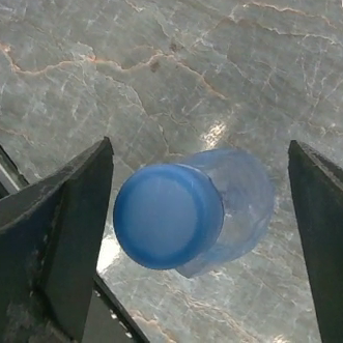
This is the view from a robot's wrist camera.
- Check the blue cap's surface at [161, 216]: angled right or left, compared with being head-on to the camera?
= left
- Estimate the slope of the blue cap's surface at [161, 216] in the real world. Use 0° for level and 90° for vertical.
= 1 deg
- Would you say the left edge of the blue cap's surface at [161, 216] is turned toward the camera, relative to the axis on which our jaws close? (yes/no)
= no
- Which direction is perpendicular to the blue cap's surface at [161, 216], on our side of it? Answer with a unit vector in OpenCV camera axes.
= (-0.25, -0.08, -0.97)
